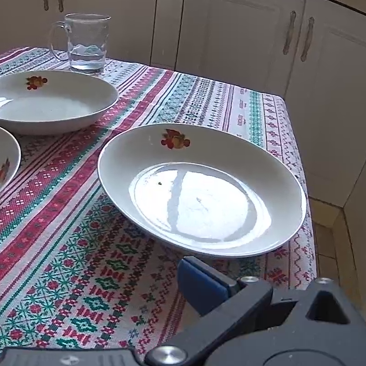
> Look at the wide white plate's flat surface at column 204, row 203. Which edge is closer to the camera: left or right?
The left edge
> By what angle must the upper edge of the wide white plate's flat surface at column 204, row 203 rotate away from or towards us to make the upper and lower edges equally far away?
Turn it 53 deg towards us
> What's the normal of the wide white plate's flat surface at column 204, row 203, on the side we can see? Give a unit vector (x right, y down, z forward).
(0.17, -0.82, -0.55)
